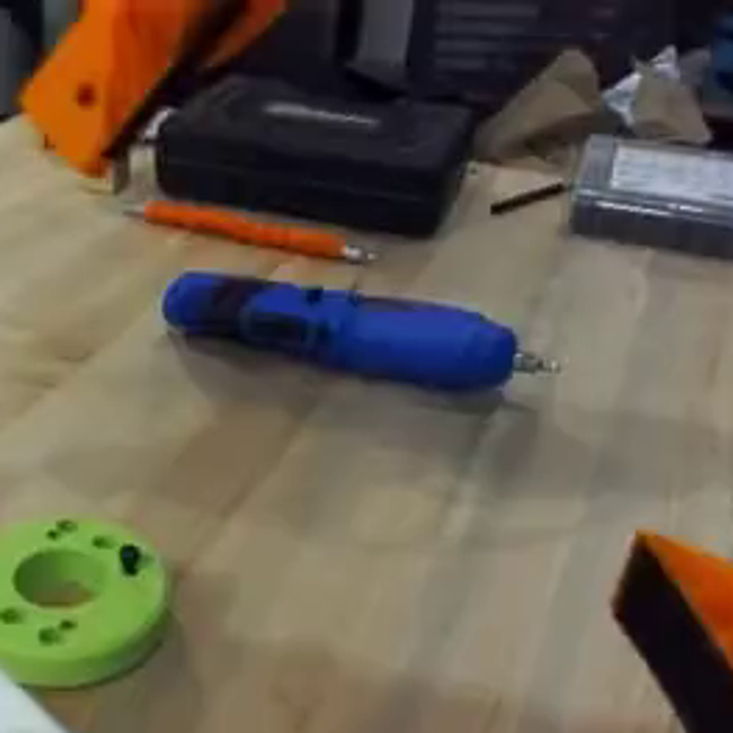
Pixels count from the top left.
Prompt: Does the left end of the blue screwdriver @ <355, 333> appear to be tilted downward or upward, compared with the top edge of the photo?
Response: up

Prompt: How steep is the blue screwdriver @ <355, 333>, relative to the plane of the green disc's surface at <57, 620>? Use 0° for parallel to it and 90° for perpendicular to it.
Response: 1 deg

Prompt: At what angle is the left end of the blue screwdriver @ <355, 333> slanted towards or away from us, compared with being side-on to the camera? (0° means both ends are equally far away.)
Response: away by 11 deg

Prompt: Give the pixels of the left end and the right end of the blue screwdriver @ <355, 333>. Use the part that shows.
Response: <163, 297> and <558, 371>

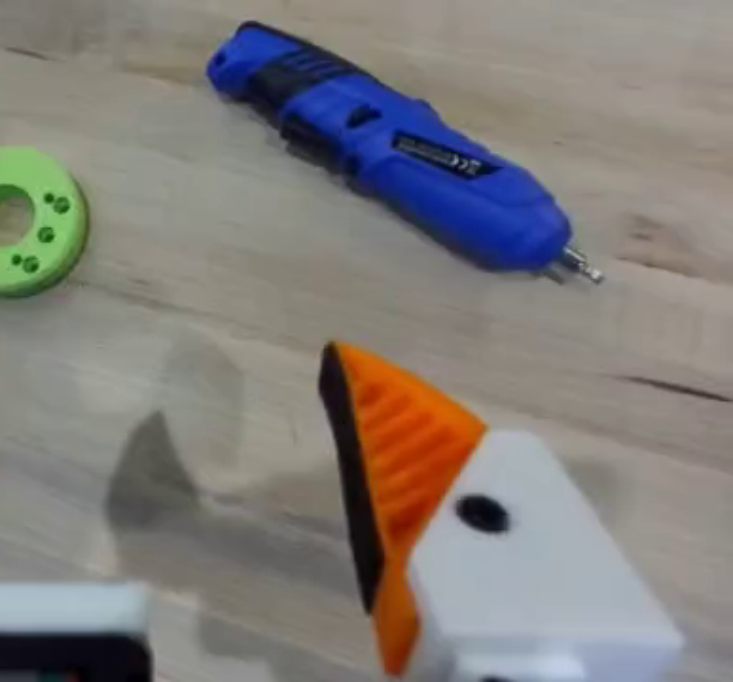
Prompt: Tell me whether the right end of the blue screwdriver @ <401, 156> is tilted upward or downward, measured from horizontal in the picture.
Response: down

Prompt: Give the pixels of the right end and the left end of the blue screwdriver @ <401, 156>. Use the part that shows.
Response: <596, 286> and <223, 38>

